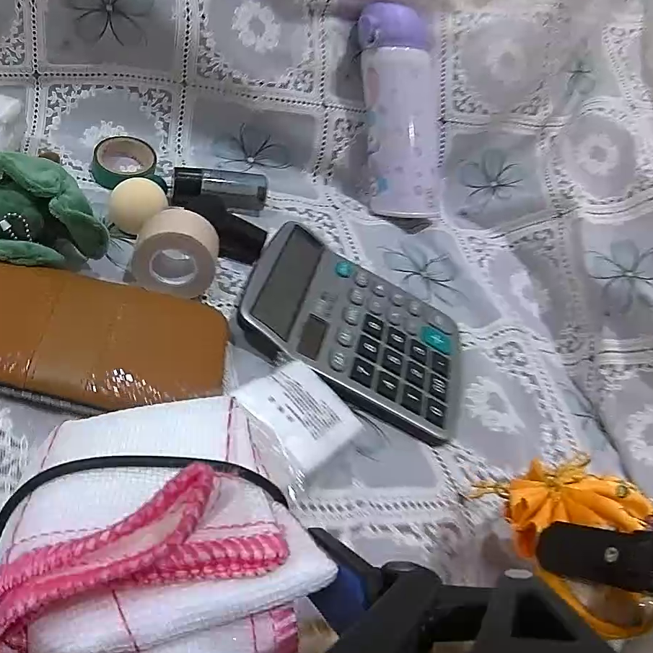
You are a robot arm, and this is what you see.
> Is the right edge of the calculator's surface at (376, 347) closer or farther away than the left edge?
farther away
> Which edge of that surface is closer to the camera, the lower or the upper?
lower
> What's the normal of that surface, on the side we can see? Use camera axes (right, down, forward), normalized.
x=0.41, y=-0.65, z=-0.64
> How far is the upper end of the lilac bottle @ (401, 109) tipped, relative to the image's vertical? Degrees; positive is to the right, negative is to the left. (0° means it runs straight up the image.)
-3
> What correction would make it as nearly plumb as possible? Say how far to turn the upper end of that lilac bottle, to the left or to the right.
turn it 27° right
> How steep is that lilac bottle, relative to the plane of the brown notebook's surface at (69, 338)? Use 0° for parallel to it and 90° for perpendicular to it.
55°
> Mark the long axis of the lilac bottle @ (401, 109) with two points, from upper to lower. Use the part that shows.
(392, 2) and (403, 217)
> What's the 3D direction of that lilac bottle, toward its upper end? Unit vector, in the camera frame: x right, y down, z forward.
x=0.04, y=-0.95, z=-0.31
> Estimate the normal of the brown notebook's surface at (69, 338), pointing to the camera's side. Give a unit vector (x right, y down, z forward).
x=0.41, y=-0.63, z=-0.66
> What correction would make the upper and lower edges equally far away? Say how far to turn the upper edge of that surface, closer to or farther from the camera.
turn it 38° closer to the camera
